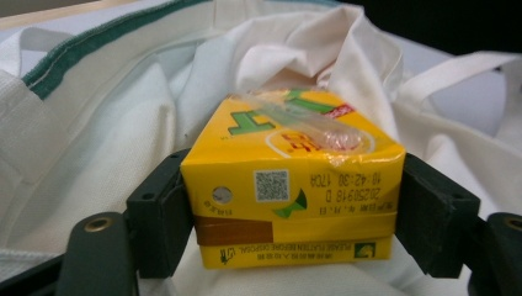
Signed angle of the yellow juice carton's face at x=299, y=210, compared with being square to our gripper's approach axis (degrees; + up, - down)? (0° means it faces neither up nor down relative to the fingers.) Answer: 0
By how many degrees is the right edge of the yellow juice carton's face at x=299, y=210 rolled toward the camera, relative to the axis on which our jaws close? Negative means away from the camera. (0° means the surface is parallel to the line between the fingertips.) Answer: 1
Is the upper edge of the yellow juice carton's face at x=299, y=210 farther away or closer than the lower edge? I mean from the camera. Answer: closer
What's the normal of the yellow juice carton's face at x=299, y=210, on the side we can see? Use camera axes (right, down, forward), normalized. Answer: (-0.02, 0.31, -0.95)
